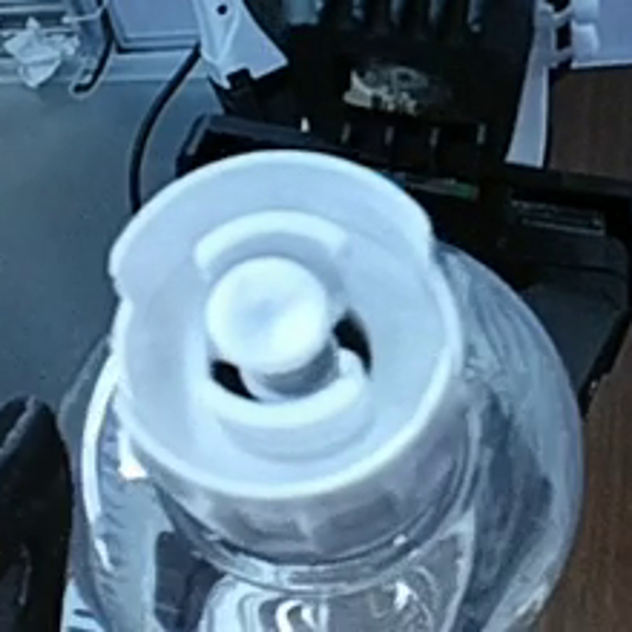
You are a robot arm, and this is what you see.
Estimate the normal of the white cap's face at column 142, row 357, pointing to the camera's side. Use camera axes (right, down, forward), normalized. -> x=-0.12, y=-0.18, z=-0.98
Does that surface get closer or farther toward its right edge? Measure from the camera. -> closer
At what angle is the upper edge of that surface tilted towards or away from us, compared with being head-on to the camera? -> 8 degrees away from us
